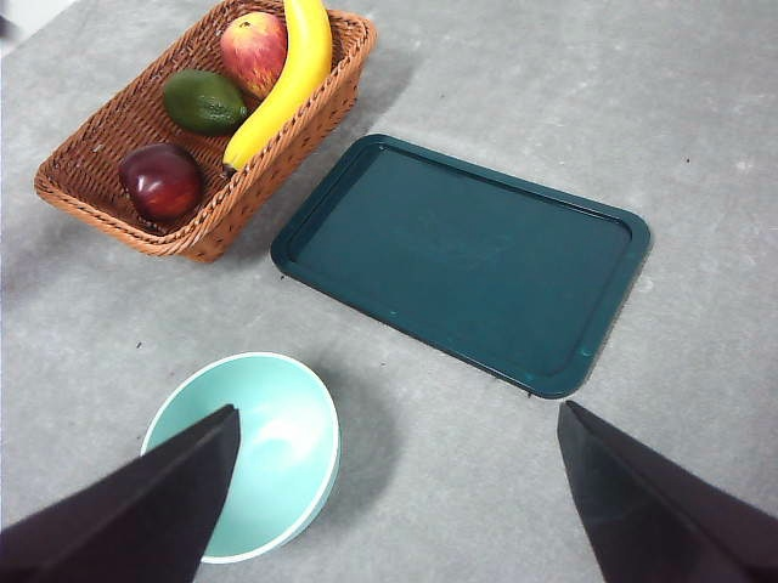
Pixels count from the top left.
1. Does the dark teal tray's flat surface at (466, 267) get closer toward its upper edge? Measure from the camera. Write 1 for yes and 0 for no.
0
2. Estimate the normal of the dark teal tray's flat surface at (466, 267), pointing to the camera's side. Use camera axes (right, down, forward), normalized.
x=-0.18, y=-0.52, z=-0.83
